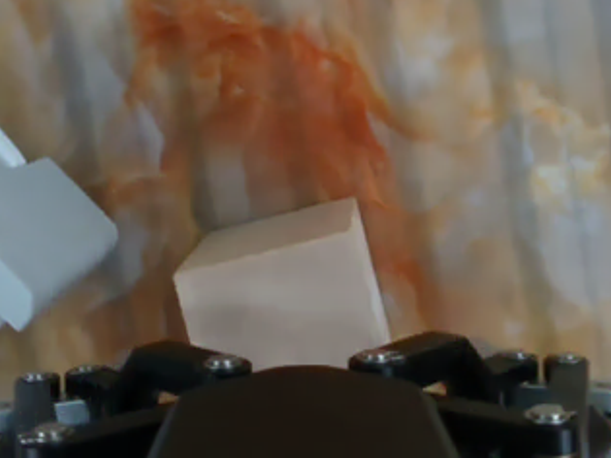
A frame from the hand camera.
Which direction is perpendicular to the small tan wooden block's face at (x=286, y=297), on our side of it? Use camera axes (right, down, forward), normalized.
[-0.07, 0.24, -0.97]
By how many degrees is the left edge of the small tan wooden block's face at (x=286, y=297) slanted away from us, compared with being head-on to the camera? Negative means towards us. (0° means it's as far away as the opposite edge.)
5
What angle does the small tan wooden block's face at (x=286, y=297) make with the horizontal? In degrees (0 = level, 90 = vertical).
1°.
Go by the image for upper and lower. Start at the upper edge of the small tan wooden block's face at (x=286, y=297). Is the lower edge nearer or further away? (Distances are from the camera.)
Further away.
